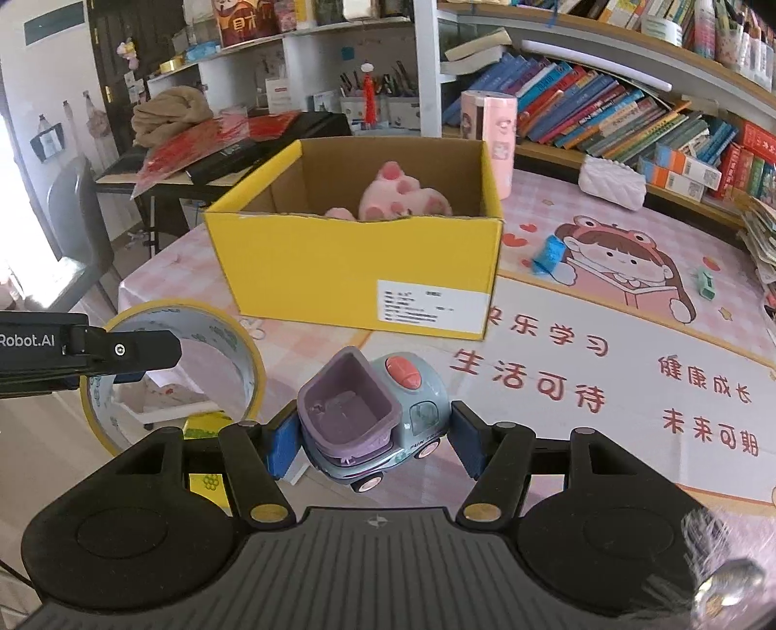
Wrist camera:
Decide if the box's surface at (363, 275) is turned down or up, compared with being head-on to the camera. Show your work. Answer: Normal (right, down, forward): (-0.18, 0.67, -0.72)
Result: down
